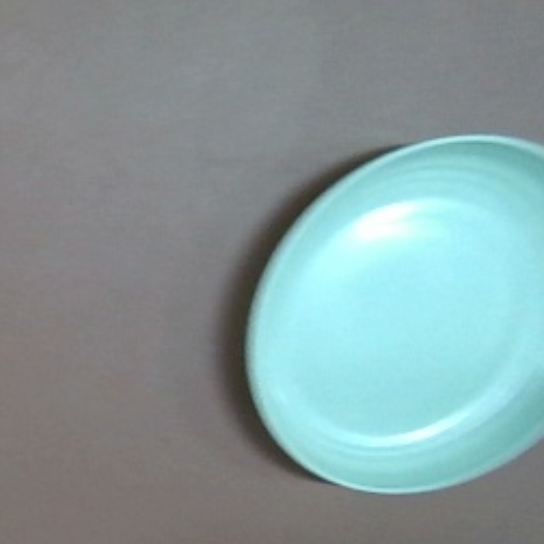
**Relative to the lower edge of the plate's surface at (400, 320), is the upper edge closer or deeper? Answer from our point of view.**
Closer.

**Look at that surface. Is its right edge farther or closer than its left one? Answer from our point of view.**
Farther.

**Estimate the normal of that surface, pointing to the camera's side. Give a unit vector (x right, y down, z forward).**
[0.42, 0.10, -0.90]

